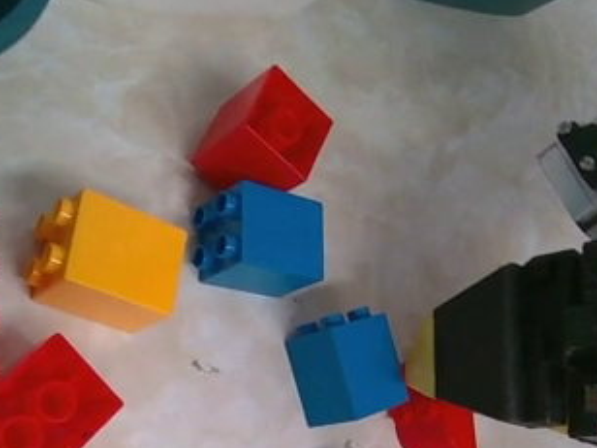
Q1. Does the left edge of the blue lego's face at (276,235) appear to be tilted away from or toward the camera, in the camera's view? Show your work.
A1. Normal (right, down, forward): [0.61, -0.25, -0.75]
Result: toward the camera

